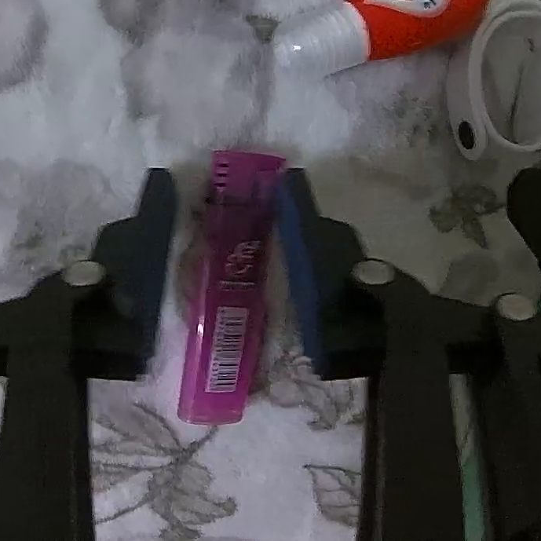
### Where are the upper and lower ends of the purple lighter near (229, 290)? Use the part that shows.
(247, 152) and (210, 425)

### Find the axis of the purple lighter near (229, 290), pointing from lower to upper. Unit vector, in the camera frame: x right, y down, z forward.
x=0.12, y=-0.97, z=-0.20

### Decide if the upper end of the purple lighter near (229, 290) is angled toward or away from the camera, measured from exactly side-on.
toward

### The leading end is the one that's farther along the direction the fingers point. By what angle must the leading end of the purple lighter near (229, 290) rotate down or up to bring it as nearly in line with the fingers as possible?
turn it down by 62°

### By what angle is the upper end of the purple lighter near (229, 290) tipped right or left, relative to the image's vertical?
right by 8°

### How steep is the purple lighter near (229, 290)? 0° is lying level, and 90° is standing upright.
0°

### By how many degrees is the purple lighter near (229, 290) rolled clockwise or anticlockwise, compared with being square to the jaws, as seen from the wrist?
clockwise by 8°

